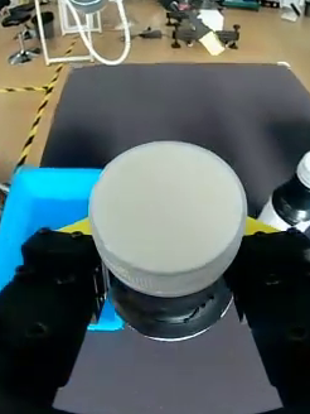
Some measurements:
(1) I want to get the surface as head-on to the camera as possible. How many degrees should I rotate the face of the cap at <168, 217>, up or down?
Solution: turn it 18° down
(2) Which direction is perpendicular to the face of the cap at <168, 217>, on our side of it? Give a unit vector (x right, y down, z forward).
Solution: x=-0.03, y=-0.34, z=-0.94
